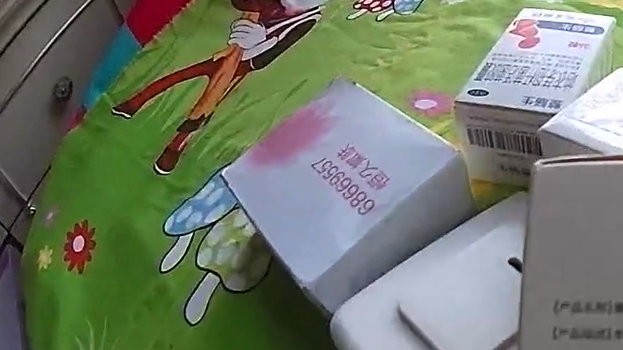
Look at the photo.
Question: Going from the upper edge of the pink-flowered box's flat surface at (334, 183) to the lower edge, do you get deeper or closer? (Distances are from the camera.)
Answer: Closer

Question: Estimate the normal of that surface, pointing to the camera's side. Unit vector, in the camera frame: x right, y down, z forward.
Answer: x=-0.44, y=-0.66, z=-0.61

